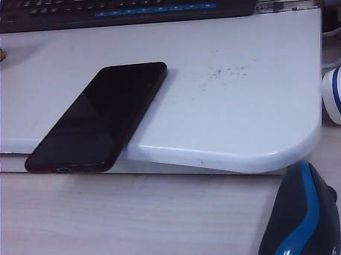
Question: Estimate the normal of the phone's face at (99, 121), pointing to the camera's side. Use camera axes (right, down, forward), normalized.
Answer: [-0.28, -0.79, -0.55]

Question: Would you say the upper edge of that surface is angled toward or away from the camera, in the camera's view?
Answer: Away

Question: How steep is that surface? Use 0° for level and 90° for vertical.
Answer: 0°

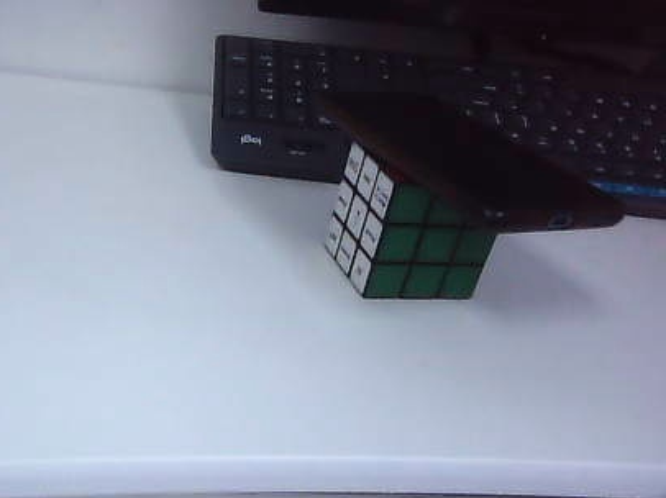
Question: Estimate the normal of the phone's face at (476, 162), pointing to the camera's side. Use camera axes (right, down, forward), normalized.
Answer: [0.21, -0.88, -0.43]

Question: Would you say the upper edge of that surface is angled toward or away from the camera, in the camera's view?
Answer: Away

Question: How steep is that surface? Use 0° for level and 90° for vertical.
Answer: 1°

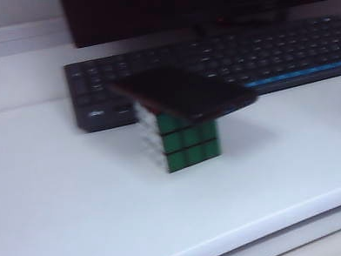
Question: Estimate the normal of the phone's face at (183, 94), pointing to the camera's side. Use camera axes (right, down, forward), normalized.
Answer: [-0.19, -0.90, -0.39]

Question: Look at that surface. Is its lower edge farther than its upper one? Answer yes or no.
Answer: No

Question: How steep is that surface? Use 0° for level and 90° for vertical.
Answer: 1°

